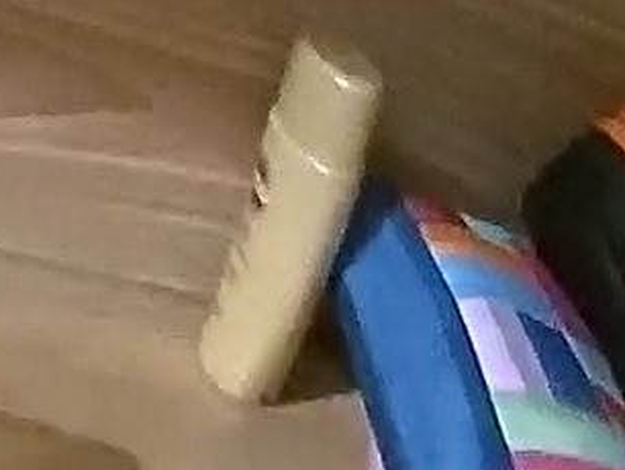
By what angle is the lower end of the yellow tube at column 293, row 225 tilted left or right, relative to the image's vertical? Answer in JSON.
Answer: {"direction": "left", "degrees": 18}
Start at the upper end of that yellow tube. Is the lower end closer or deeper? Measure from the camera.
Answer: Deeper.
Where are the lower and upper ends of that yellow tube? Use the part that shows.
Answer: column 231, row 399 and column 344, row 48
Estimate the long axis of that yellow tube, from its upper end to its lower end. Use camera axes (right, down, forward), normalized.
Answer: [-0.33, 0.85, 0.41]
